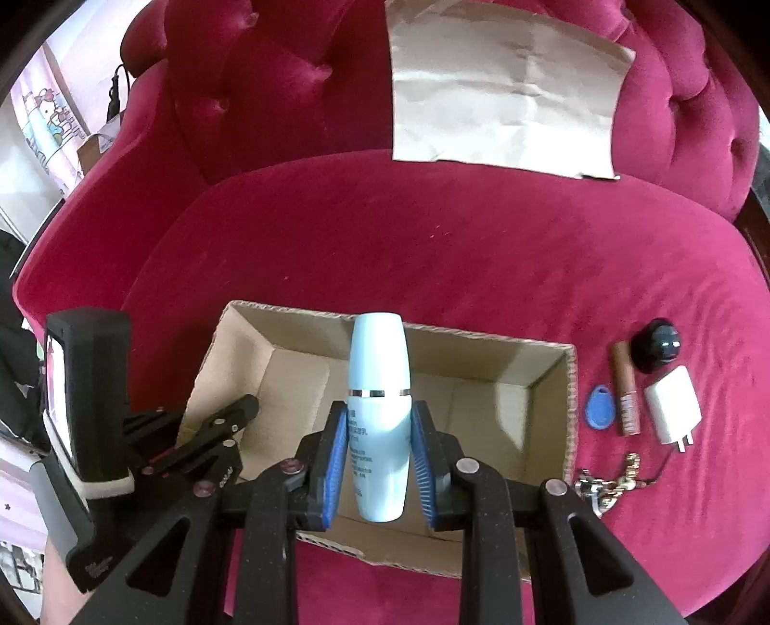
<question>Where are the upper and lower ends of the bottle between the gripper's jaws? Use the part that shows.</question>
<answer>377,312 and 379,522</answer>
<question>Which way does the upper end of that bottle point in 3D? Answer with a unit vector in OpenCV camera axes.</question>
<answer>x=-0.01, y=-0.99, z=0.14</answer>
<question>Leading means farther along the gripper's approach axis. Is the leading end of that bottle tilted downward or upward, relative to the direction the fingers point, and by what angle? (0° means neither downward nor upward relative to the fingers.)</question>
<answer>71 degrees upward</answer>
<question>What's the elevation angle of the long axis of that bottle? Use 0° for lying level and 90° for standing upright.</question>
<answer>22 degrees</answer>
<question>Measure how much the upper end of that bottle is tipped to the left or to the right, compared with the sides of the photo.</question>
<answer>1 degree to the left</answer>
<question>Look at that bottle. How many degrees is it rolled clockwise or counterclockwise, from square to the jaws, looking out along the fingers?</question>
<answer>1 degree counterclockwise</answer>
